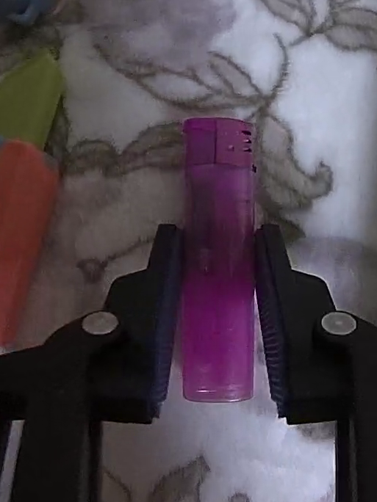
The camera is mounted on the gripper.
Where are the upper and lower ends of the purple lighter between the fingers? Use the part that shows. (224,118) and (211,402)
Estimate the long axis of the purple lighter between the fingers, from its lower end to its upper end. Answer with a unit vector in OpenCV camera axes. x=0.05, y=-1.00, z=-0.04
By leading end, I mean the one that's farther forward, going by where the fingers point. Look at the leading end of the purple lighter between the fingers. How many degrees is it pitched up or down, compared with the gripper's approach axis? 60 degrees up.
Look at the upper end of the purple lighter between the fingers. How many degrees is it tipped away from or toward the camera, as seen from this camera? 4 degrees toward the camera.
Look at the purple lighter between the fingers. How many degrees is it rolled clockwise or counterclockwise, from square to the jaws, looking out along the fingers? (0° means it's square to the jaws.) 3 degrees clockwise.
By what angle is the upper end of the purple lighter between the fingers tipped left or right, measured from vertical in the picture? 3 degrees right.
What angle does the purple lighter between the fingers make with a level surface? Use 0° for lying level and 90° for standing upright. 2 degrees.
